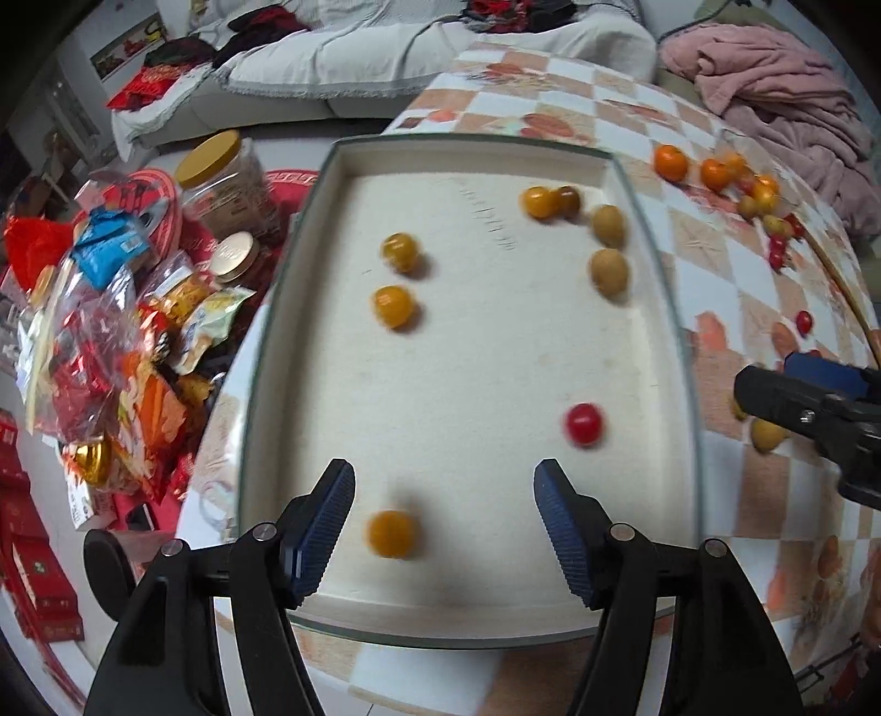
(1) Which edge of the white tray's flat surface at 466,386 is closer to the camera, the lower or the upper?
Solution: Lower.
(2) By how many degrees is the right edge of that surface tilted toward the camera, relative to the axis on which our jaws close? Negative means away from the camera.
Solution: 2
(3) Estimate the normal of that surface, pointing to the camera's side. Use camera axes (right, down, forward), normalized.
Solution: [-0.03, -0.37, -0.93]
